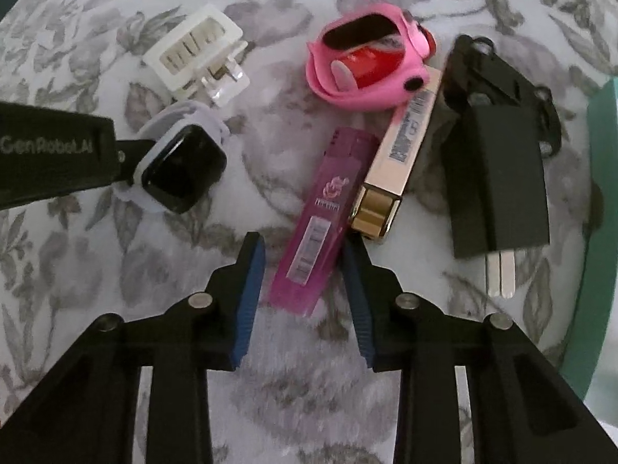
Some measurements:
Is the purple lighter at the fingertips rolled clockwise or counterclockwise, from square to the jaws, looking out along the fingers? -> Clockwise
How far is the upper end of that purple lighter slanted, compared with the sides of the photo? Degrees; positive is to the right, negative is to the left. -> 22
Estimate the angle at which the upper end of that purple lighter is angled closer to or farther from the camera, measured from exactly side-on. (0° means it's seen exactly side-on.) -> 9 deg farther from the camera
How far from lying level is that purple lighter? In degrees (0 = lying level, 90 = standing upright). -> 1 deg
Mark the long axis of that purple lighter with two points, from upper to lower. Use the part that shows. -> (358, 129) and (287, 310)
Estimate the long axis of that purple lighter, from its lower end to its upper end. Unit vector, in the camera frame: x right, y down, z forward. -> [0.37, -0.92, 0.09]
